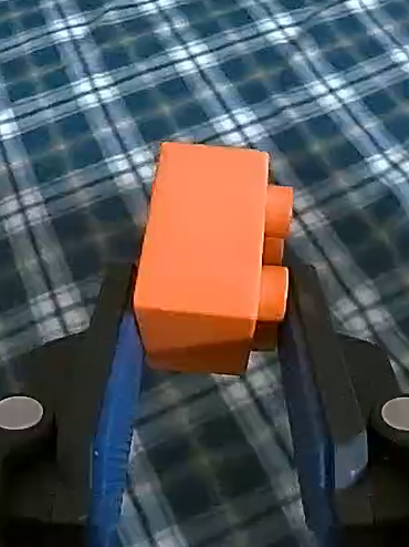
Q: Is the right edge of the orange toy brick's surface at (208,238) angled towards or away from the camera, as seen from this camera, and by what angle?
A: away from the camera by 2°
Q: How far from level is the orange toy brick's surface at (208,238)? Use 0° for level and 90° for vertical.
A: 7°
